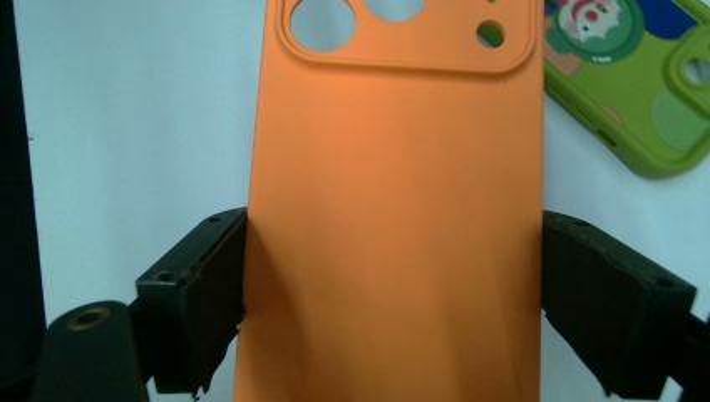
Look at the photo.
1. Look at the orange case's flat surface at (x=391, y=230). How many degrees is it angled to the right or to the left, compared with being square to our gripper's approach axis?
0 deg
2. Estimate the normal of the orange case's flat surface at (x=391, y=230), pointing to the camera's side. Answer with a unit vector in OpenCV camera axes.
(0.01, -0.10, -0.99)
